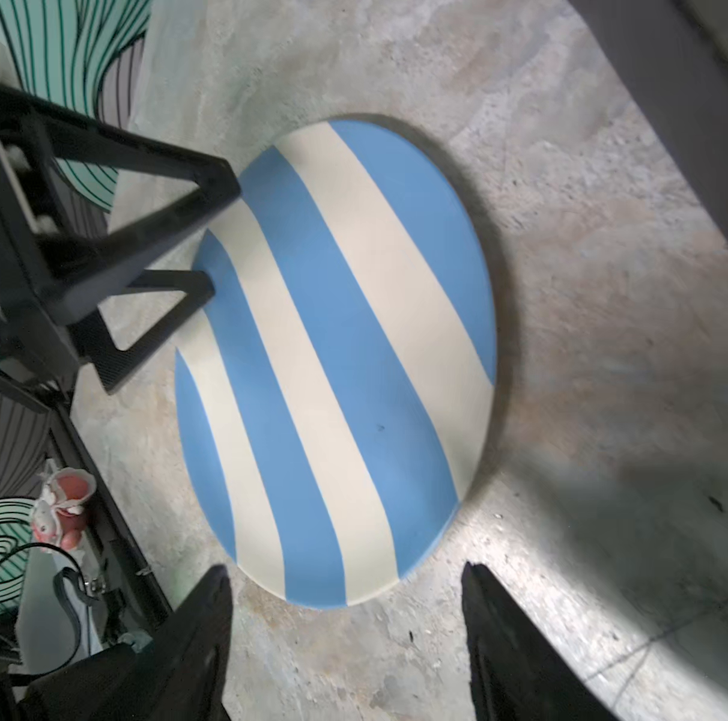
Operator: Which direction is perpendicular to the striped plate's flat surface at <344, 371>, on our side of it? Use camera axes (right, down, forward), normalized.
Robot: [-0.59, -0.05, -0.81]
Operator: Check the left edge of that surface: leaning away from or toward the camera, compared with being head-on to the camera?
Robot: away
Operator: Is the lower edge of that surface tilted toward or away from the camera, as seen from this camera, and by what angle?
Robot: toward by 2 degrees
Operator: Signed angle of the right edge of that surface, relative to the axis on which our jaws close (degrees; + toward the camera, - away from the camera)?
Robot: 40
